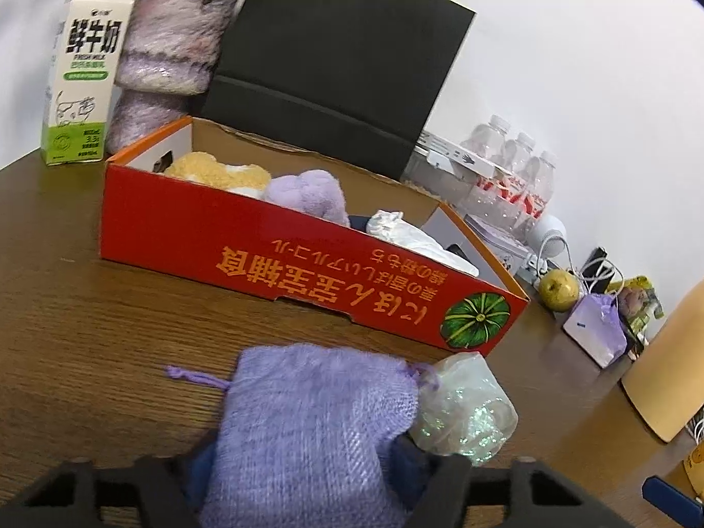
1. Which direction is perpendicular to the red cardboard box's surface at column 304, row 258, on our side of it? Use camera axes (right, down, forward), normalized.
x=0.12, y=0.52, z=-0.85
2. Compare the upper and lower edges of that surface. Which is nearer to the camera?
The upper edge
